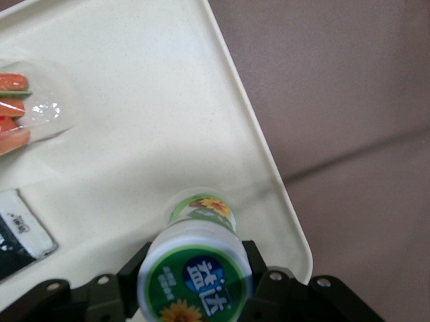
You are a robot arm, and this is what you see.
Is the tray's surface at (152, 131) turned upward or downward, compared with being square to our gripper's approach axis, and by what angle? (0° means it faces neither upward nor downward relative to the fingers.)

0°

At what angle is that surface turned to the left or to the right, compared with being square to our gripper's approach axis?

Right by 1°

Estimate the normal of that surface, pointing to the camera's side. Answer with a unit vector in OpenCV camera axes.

[-0.01, 0.13, -0.99]

